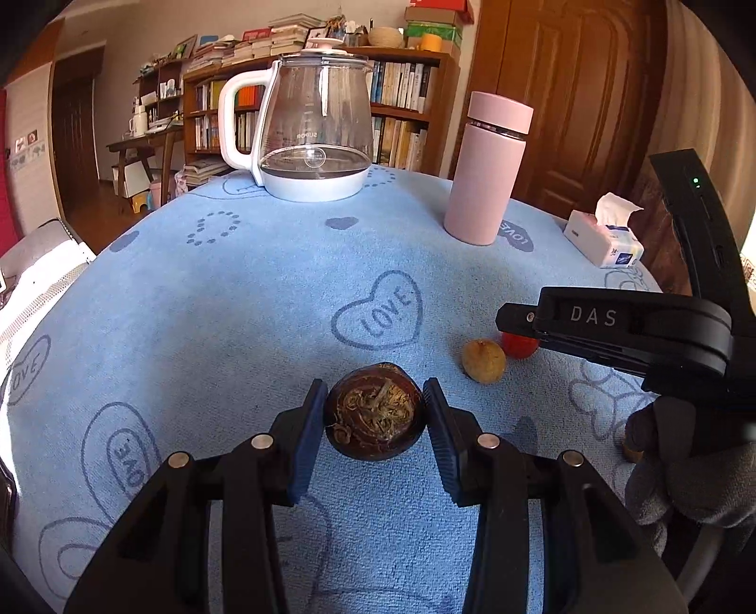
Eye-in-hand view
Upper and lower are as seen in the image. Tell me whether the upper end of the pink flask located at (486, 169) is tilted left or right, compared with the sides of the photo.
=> Right.
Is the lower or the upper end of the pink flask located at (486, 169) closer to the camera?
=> The upper end.
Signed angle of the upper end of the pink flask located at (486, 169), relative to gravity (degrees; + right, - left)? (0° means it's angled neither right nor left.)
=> -3
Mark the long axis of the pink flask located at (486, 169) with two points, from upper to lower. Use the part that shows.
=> (502, 96) and (466, 242)
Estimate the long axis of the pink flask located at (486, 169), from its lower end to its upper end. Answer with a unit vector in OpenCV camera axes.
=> (0.09, -0.73, -0.68)
